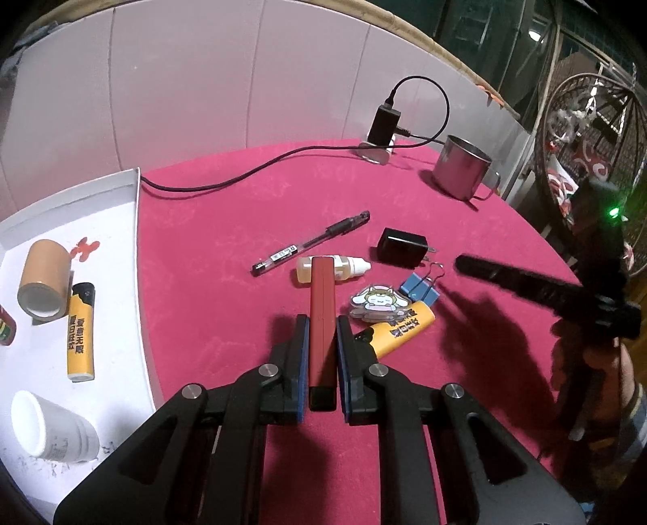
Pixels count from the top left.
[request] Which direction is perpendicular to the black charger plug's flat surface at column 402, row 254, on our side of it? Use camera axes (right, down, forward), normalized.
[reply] (-0.09, 0.68, -0.73)
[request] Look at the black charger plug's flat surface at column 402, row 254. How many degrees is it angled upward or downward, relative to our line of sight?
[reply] Down by 41°.
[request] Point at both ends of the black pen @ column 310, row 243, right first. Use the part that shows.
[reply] column 370, row 214 and column 251, row 273
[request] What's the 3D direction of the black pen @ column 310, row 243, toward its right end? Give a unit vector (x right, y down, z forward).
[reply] (0.72, -0.41, 0.56)
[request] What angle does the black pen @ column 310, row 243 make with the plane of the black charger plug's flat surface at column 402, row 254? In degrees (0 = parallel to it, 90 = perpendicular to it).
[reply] 49°.
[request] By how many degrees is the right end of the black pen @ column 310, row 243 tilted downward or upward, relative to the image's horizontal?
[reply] Up by 26°.
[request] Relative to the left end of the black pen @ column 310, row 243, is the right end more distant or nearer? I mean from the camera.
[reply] More distant.
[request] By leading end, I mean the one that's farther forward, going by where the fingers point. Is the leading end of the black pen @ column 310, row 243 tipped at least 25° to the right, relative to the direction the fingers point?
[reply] Yep.
